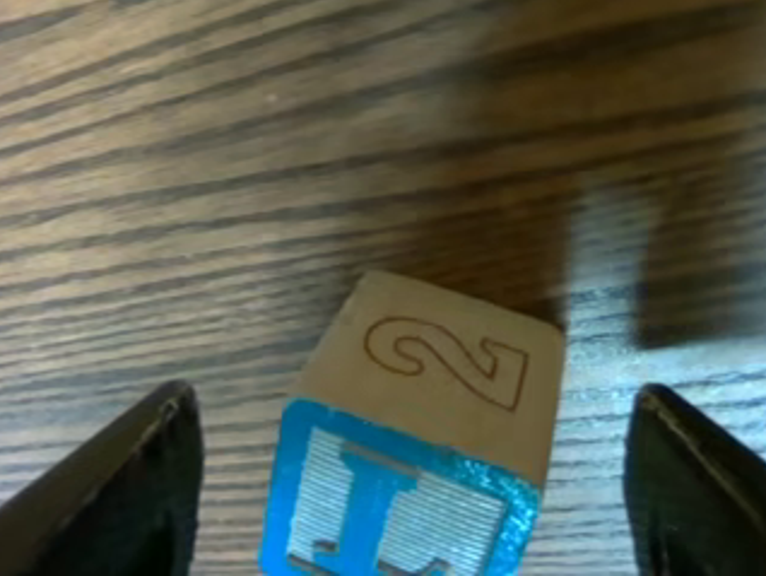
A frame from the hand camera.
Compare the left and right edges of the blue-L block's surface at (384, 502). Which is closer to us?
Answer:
the right edge
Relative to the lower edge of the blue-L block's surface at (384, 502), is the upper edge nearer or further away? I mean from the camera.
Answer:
nearer
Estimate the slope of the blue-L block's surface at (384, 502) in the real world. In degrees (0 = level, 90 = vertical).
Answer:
7°
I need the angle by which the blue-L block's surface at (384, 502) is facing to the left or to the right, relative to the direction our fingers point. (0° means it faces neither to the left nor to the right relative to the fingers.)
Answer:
14° to the left
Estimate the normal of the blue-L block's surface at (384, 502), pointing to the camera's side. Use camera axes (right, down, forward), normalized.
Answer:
x=-0.27, y=0.36, z=-0.89
